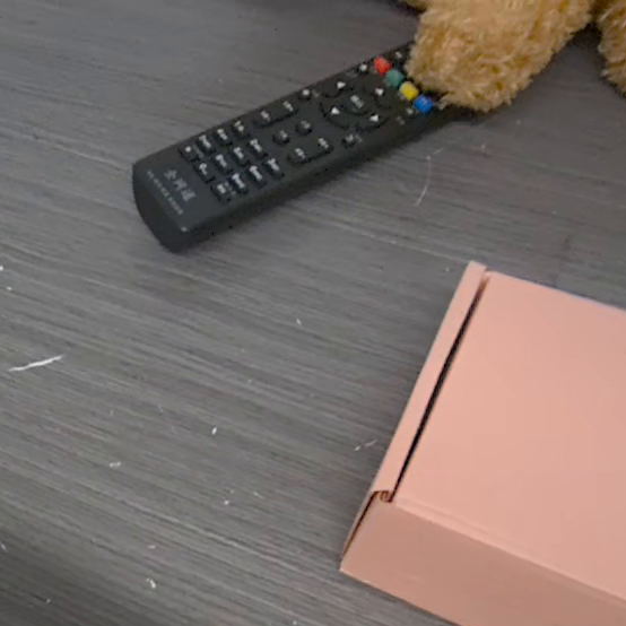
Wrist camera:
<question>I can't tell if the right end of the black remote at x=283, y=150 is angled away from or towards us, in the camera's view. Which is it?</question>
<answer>away</answer>
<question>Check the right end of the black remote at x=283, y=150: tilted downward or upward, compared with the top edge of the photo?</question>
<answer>up</answer>
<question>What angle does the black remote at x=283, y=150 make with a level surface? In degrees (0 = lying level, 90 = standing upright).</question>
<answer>5 deg</answer>
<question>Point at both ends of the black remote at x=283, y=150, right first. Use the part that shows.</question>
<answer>x=455, y=67 and x=140, y=219</answer>
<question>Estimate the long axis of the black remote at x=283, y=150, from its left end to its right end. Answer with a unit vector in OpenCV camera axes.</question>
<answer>(0.74, -0.31, 0.60)</answer>
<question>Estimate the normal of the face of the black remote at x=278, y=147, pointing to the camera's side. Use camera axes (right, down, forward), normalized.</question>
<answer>(0.27, -0.69, -0.68)</answer>
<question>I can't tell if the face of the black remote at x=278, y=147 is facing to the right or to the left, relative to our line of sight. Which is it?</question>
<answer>right</answer>
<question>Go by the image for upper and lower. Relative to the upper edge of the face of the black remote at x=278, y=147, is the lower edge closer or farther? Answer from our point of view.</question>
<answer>closer</answer>
